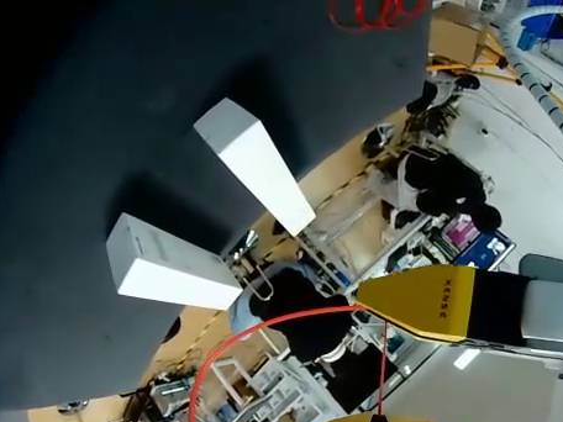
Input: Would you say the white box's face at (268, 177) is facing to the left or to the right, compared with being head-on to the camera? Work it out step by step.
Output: Normal (right, down, forward): (0.55, 0.61, -0.58)
Result: to the right
